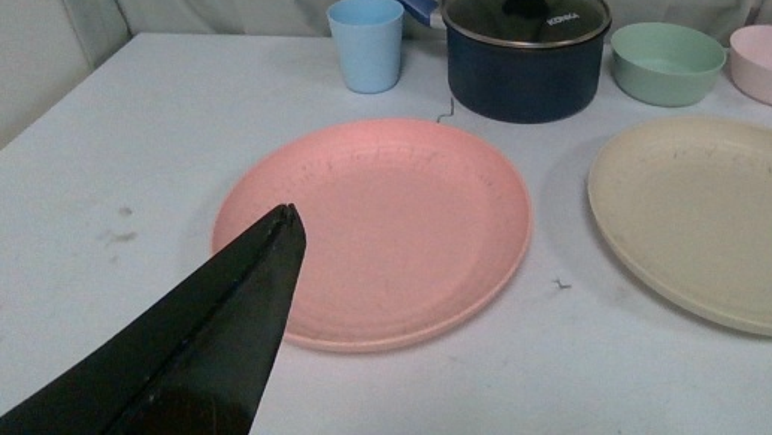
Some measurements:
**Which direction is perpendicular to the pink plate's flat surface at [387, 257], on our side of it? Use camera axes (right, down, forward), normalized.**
x=-0.07, y=-0.73, z=-0.68

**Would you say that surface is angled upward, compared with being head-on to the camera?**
Yes

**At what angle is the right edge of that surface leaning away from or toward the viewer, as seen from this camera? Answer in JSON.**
{"direction": "toward", "degrees": 6}

